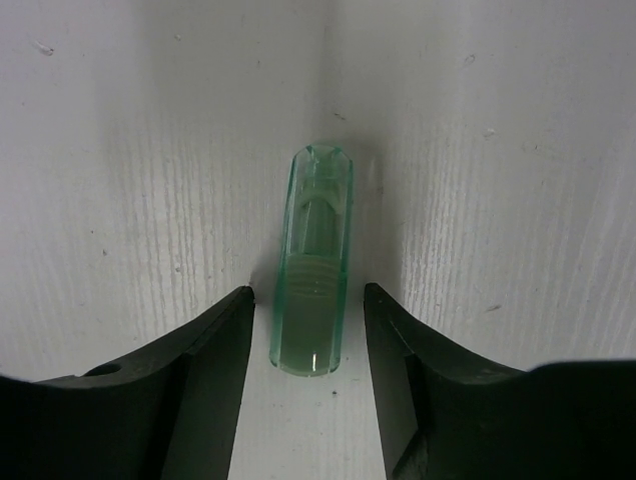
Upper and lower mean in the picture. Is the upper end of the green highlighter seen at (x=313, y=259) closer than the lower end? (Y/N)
Y
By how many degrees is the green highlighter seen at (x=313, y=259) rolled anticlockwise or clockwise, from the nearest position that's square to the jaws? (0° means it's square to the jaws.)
Clockwise by 8 degrees
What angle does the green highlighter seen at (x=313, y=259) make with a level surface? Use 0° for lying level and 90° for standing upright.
8 degrees
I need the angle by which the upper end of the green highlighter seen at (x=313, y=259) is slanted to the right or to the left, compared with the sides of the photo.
Right by 5 degrees
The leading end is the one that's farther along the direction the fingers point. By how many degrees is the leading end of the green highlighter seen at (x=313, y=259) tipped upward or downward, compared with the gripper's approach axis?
Up by 49 degrees
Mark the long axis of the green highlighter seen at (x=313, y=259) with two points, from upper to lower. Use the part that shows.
(x=323, y=145) and (x=303, y=375)
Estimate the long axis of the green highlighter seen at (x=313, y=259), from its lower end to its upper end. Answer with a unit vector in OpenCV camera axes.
(0.09, -0.98, -0.16)
